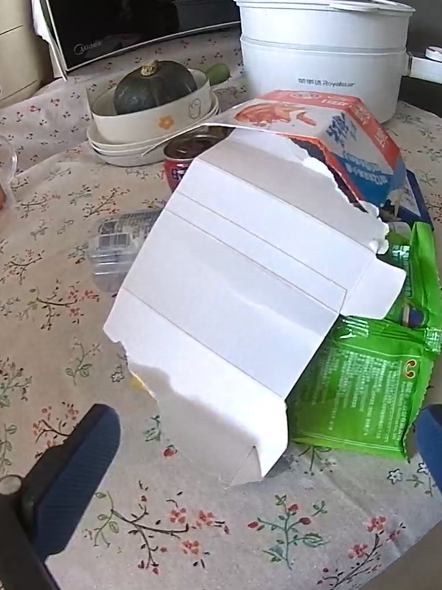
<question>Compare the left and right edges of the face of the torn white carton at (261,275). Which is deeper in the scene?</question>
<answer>left</answer>
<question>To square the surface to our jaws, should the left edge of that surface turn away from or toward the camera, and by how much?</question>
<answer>turn it toward the camera by 8 degrees</answer>
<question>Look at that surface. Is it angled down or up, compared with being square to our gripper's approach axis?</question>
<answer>up</answer>
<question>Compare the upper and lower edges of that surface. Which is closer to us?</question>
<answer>lower</answer>
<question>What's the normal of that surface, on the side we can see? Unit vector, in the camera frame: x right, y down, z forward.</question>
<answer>(-0.25, -0.14, -0.96)</answer>
